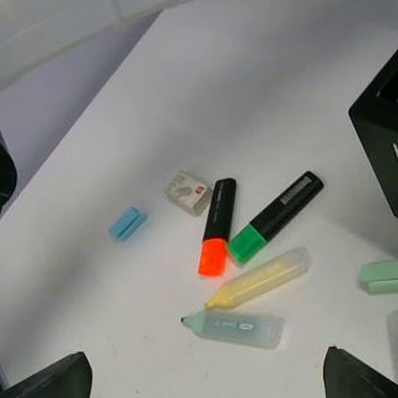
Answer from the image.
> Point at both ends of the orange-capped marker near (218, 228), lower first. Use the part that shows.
(209, 277) and (227, 177)
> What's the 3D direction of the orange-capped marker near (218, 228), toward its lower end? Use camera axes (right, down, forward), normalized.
(-0.17, 0.85, -0.50)
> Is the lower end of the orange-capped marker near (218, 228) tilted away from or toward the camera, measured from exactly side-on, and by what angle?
toward the camera by 28°
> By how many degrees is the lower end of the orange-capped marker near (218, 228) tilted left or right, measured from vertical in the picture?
left by 10°
